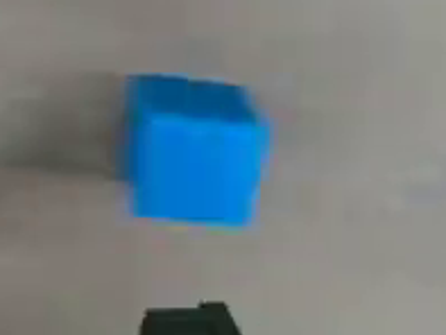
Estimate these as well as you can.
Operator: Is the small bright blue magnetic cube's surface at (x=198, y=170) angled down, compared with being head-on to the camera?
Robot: yes
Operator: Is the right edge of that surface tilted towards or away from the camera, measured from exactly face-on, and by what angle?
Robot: away from the camera by 8 degrees
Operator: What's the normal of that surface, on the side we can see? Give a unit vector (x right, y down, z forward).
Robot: (0.16, 0.44, -0.88)
